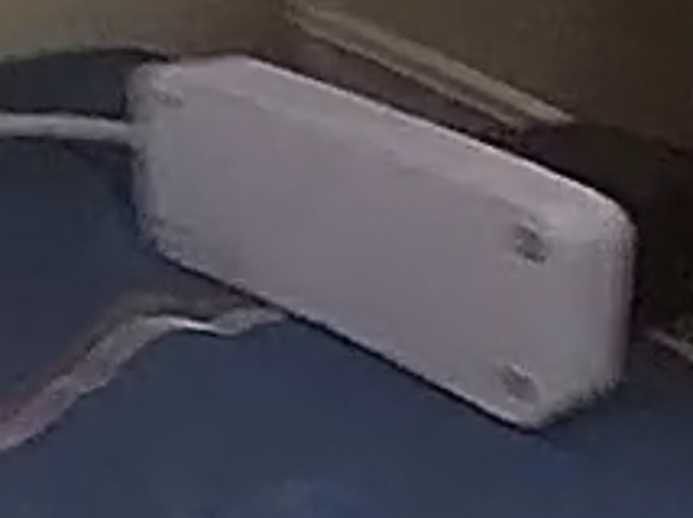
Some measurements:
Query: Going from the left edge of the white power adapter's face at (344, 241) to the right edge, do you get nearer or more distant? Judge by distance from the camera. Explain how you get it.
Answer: Normal (right, down, forward): [-0.58, 0.10, -0.81]
Result: Nearer.
